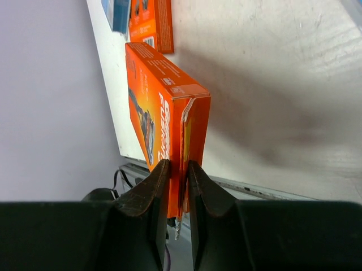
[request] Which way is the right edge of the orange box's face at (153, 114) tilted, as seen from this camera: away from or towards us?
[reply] Towards
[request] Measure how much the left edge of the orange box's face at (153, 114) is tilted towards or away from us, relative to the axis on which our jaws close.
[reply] Away by 70 degrees
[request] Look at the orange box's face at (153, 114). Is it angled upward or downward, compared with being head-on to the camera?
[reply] Down
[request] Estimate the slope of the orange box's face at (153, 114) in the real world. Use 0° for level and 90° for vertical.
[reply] 10 degrees
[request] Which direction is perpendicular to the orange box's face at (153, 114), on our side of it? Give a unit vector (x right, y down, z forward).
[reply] [-0.94, 0.14, -0.32]
